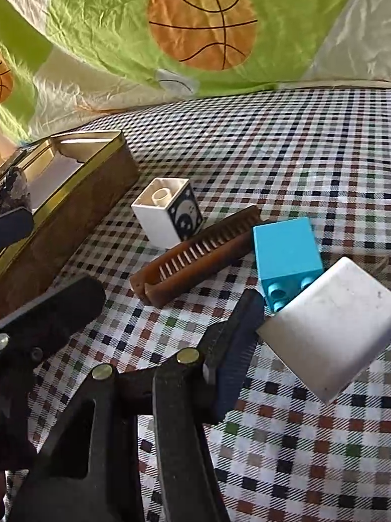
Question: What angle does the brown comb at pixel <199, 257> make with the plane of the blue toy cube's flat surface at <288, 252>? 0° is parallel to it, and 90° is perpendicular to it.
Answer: 1 degree

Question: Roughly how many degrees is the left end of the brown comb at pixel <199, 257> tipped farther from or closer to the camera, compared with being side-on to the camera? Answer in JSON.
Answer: {"direction": "closer", "degrees": 5}

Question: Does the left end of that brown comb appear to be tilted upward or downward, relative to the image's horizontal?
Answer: down

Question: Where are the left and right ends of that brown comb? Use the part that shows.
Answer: <138, 299> and <262, 216>

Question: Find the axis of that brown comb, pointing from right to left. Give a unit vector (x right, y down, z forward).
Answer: [-0.84, 0.55, -0.07]

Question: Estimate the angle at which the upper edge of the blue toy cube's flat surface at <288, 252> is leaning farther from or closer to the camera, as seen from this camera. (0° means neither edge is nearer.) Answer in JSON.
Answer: {"direction": "farther", "degrees": 42}

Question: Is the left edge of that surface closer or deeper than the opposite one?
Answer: deeper

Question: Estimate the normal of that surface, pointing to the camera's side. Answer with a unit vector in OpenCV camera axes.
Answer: [-0.34, -0.64, -0.69]

